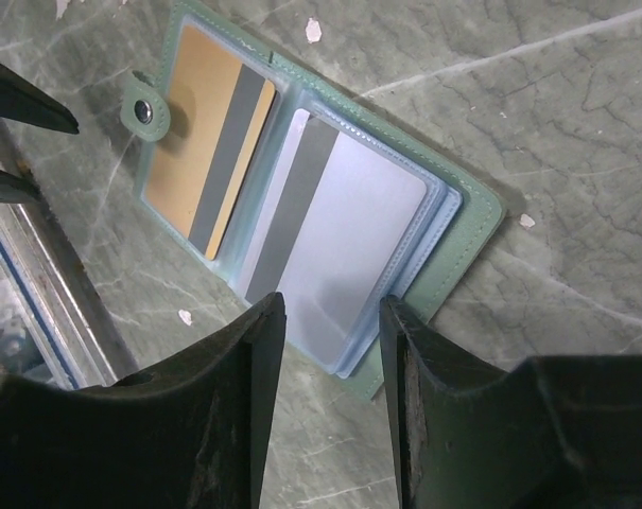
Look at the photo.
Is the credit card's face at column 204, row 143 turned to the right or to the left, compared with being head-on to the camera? Left.
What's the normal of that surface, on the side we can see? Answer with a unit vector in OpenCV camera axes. (-0.56, 0.24, -0.79)
